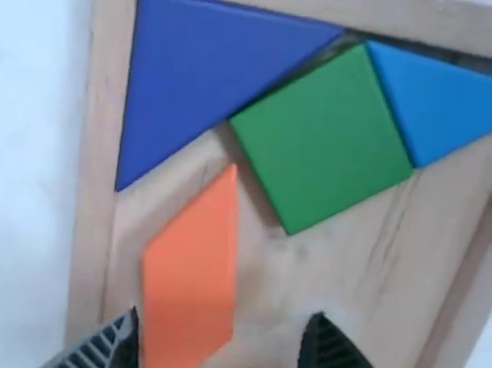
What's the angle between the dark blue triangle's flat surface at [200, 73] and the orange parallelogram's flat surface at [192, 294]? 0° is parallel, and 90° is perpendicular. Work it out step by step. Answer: Normal (right, down, forward): x=0.10, y=0.26, z=-0.96
Other normal: x=0.12, y=0.19, z=-0.97
Result: 4°
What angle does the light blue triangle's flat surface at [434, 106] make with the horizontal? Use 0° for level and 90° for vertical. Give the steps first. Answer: Normal (right, down, forward): x=0.10, y=0.27, z=-0.96
Up: x=0.13, y=0.26, z=-0.96
Result: 2°
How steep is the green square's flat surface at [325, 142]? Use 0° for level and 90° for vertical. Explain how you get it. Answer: Normal (right, down, forward): x=0.12, y=0.29, z=-0.95
Up: x=0.13, y=0.26, z=-0.96
Result: 2°
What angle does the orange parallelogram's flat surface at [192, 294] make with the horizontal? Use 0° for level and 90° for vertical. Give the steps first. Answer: Normal (right, down, forward): x=0.12, y=0.19, z=-0.97
Up: x=0.13, y=0.26, z=-0.96
Result: 4°
